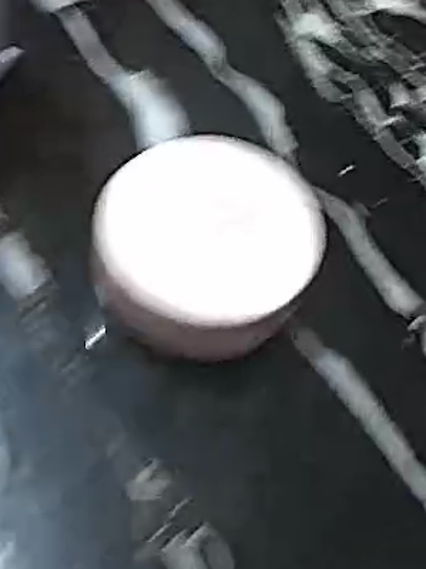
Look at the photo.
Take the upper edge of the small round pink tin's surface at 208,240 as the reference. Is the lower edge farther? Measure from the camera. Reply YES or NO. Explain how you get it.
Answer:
Normal (right, down, forward): [0.17, -0.49, -0.85]
Result: NO
